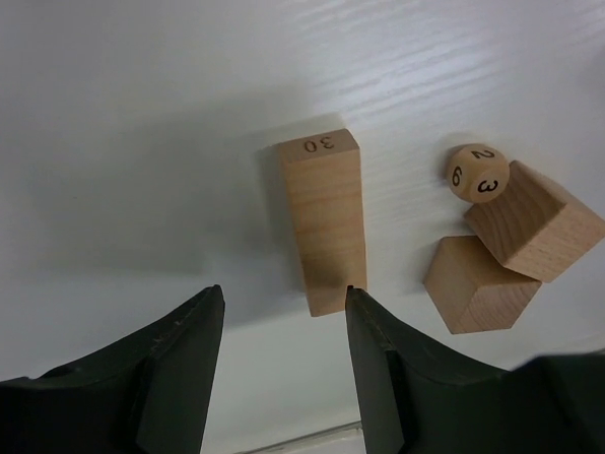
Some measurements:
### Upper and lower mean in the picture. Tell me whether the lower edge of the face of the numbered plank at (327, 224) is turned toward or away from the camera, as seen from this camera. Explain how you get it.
Normal (right, down, forward): [0.17, 0.61, -0.77]
Result: away

